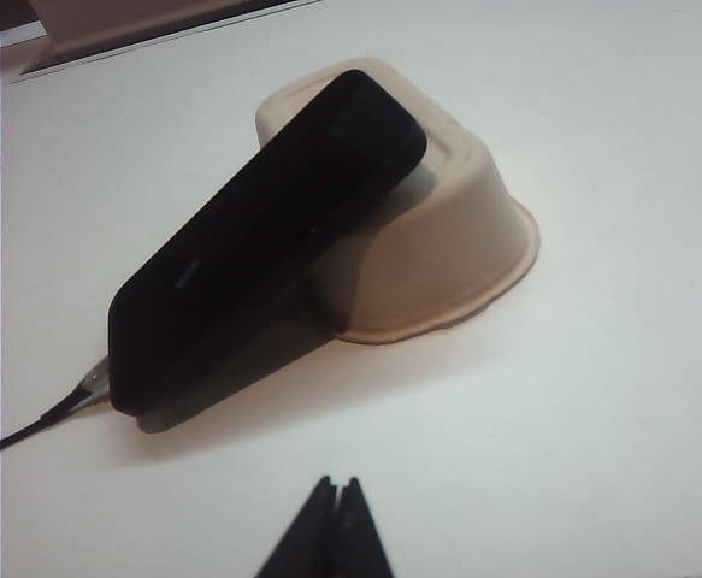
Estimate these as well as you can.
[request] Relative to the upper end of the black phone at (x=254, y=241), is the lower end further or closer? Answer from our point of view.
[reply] further
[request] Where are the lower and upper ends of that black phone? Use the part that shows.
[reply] (x=103, y=399) and (x=392, y=95)
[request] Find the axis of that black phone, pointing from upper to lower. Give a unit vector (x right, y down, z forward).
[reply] [-0.69, 0.70, 0.17]
